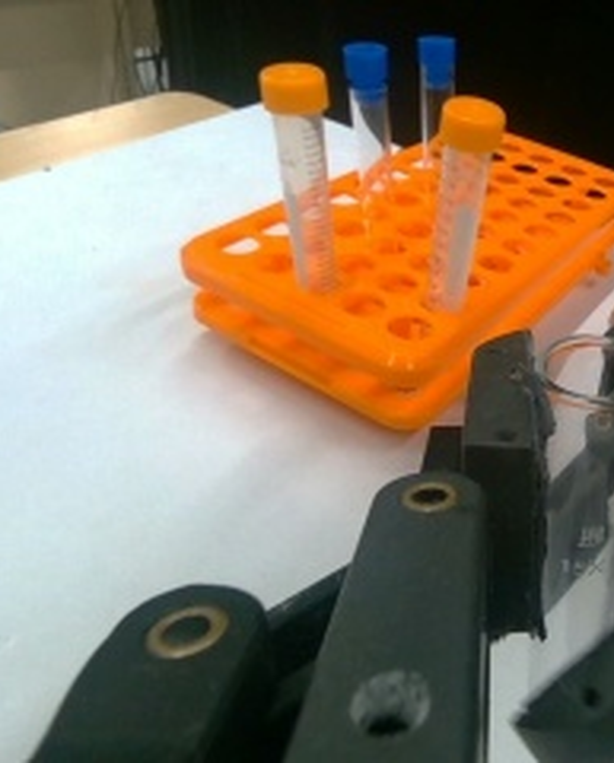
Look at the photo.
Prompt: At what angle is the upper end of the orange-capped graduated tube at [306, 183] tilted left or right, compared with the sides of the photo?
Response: 7 degrees left

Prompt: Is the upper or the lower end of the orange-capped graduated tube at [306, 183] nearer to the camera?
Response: upper

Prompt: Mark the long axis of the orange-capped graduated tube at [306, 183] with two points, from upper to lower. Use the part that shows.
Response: [291, 65] and [319, 291]

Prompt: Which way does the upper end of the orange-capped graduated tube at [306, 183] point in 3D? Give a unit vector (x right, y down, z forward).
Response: (-0.11, -0.75, -0.65)

